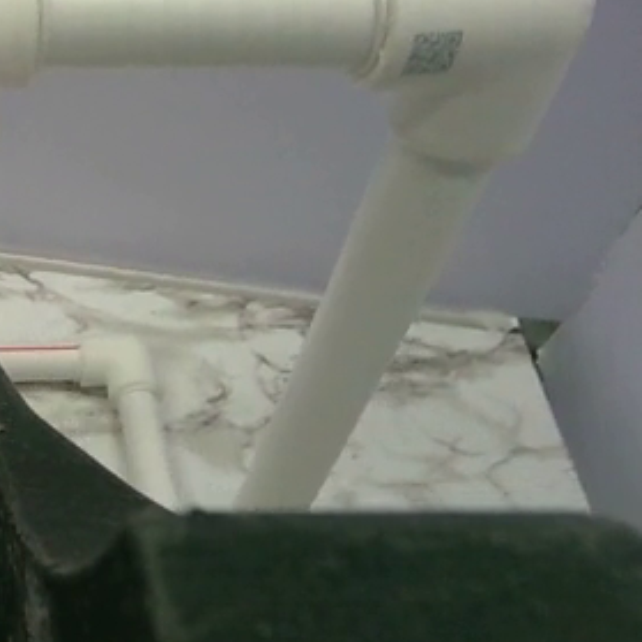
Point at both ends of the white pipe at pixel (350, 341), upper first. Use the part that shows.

(440, 156) and (263, 519)

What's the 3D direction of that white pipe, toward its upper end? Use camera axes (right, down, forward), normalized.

x=0.29, y=-0.68, z=-0.68

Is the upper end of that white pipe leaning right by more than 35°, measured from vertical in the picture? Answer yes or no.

No.

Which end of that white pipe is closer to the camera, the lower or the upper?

The upper end.

